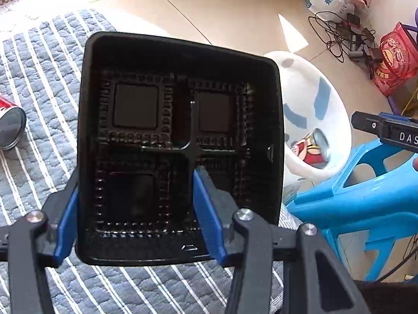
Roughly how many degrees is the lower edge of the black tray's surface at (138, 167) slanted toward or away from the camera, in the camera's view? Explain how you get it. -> Normal (right, down, forward): [0.41, 0.06, -0.91]
Result: 6 degrees away from the camera
